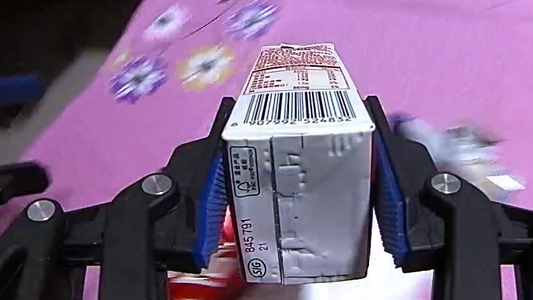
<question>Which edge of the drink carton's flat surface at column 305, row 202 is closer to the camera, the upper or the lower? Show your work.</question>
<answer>Normal (right, down, forward): x=-0.11, y=0.40, z=-0.91
Result: upper</answer>
